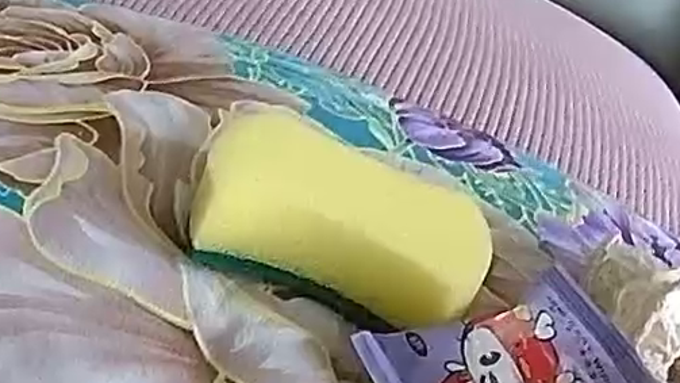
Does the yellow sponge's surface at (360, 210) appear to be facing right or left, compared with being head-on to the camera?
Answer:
right
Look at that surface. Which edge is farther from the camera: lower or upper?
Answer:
upper
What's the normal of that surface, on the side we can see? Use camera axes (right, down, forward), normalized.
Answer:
[0.37, -0.79, -0.49]
